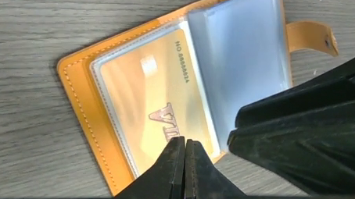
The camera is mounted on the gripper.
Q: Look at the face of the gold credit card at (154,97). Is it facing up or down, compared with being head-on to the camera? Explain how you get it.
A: Normal (right, down, forward): (0.59, 0.19, -0.78)
Result: down
